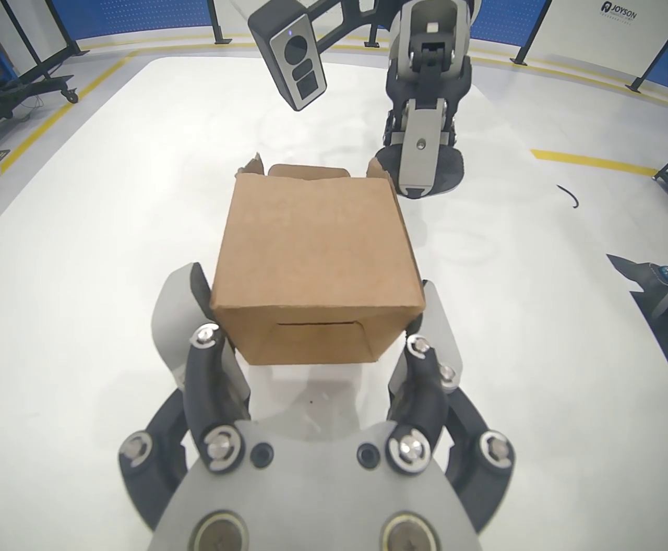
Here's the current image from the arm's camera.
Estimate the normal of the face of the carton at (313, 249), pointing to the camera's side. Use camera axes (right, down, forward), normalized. [0.11, -0.55, -0.83]
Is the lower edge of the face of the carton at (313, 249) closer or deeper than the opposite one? closer
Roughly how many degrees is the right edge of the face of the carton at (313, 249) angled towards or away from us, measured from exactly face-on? away by 3 deg
